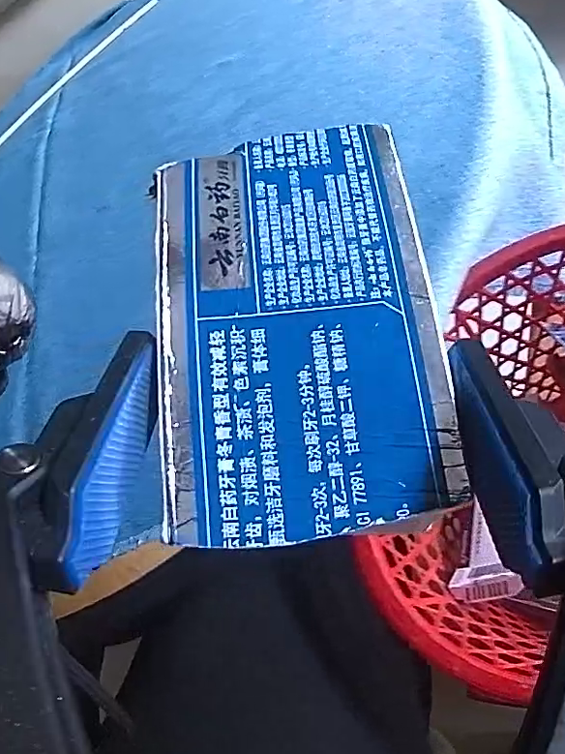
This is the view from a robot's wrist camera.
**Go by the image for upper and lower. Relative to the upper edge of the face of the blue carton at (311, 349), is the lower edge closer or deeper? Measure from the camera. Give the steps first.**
Normal (right, down, forward): [-0.08, -0.28, -0.96]
Result: Closer

